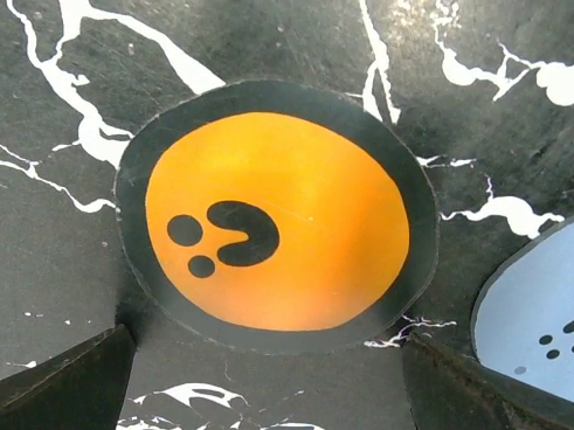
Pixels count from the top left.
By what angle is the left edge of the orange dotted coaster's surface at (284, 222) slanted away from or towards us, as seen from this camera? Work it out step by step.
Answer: Normal (right, down, forward): x=0.03, y=0.40, z=-0.92
Result: Towards us by 2 degrees
